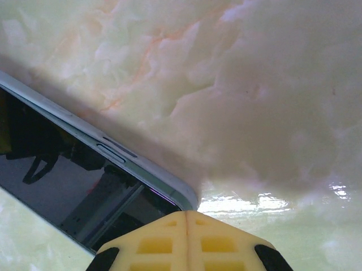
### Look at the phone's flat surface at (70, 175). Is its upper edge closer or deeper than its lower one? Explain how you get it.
Normal (right, down, forward): [-0.26, 0.17, -0.95]
Result: Closer

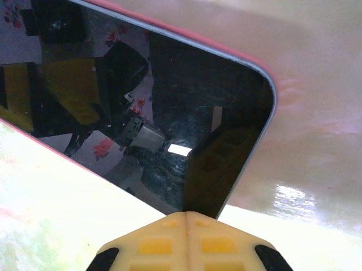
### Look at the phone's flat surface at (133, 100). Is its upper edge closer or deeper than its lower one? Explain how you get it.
Normal (right, down, forward): [-0.31, 0.27, -0.91]
Result: Closer

